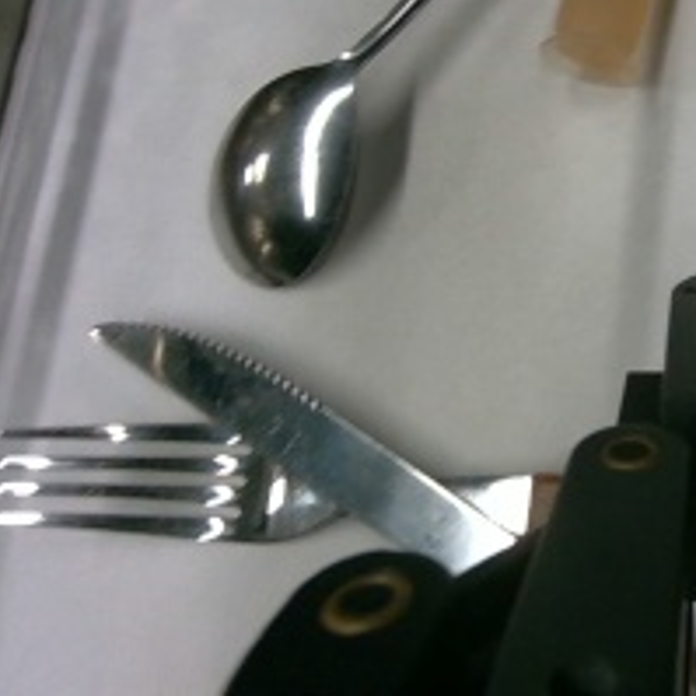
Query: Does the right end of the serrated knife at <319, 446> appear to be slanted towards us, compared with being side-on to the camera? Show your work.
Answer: Ends: right <500, 563>; left <111, 312>
Axis, left to right (right, down, forward): [0.72, 0.49, -0.49]
Result: yes
